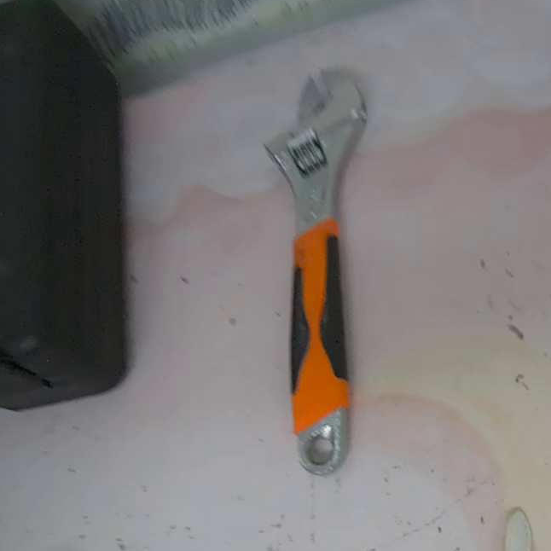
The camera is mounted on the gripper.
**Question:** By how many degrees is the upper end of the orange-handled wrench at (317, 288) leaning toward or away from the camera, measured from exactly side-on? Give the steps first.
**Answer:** Ends: upper (309, 67); lower (323, 474)
Axis, lower to upper (right, down, forward): (0.01, -0.87, 0.49)
Result: 31 degrees away

